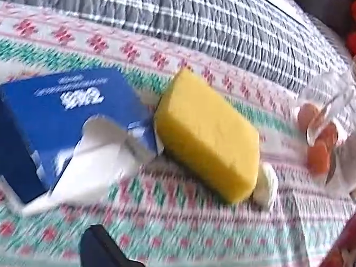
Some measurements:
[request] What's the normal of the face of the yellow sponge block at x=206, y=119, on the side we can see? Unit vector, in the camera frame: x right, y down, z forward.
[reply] (0.55, -0.47, -0.69)
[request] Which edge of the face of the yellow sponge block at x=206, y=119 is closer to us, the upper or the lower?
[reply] the lower edge
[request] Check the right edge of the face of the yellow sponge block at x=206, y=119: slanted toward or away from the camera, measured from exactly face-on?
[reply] away from the camera
